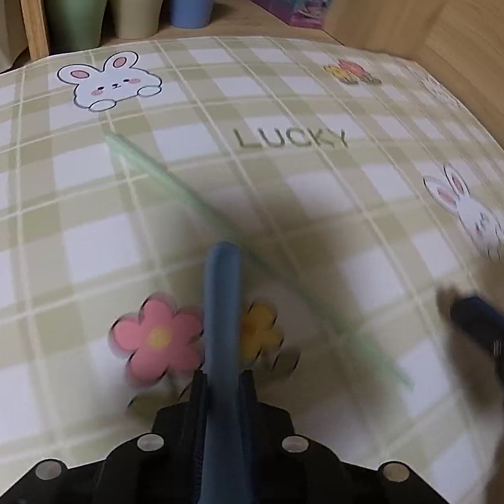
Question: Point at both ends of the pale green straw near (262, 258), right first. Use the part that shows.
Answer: (409, 391) and (106, 135)

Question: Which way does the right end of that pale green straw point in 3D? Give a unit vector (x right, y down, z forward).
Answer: x=0.75, y=0.63, z=-0.19

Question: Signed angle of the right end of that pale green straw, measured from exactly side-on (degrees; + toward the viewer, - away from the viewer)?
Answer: 13

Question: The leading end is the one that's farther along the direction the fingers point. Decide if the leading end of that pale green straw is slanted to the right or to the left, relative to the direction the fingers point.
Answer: Left

